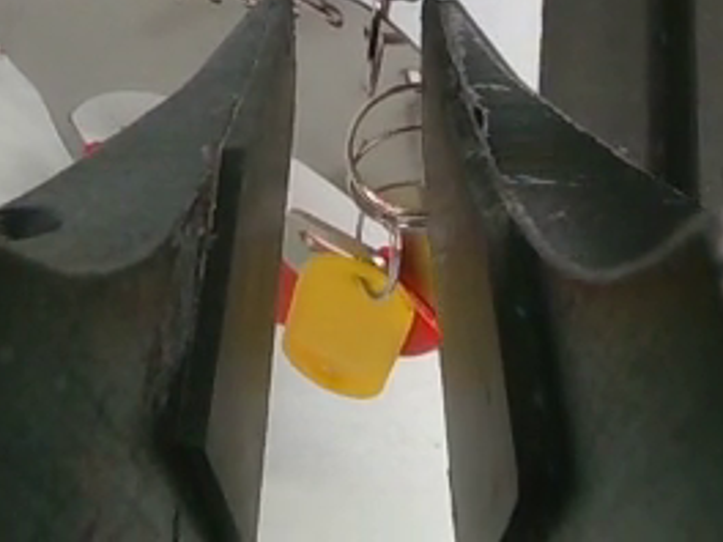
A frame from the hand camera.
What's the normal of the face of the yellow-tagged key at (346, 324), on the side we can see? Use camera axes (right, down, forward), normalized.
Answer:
x=-0.36, y=0.54, z=-0.76
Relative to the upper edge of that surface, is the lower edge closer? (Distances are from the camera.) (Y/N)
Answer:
N
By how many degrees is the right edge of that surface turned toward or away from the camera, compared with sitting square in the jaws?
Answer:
21 deg toward.
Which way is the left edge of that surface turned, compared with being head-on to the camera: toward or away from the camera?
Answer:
Away.
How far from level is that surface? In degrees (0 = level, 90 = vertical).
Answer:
50 deg.
